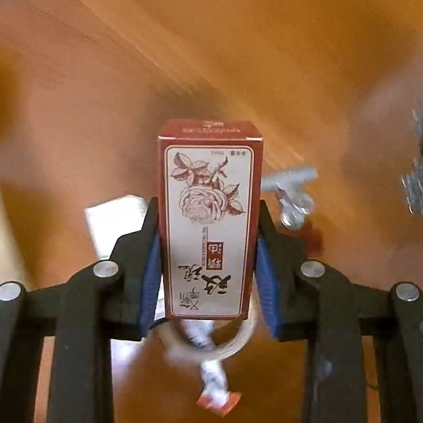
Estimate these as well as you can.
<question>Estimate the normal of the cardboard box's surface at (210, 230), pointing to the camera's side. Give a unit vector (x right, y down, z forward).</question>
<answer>[0.01, 0.39, -0.92]</answer>
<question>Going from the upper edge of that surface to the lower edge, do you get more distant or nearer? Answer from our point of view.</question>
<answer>more distant</answer>
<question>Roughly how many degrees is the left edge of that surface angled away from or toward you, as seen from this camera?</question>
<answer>1° toward</answer>
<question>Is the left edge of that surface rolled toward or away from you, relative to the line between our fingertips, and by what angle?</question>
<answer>2° away</answer>
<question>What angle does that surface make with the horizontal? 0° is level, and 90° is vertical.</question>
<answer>31°</answer>
